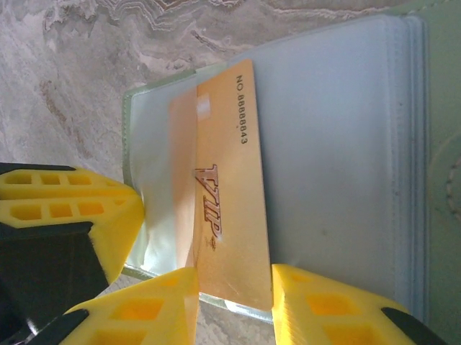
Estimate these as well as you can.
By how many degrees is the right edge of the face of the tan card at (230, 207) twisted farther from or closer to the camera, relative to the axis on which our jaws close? 40 degrees closer.
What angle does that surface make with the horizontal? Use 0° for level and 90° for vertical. 3 degrees.
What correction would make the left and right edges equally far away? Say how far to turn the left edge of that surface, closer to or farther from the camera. Turn it 41 degrees closer to the camera.
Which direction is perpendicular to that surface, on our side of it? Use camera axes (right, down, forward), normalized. (-0.65, -0.02, -0.76)
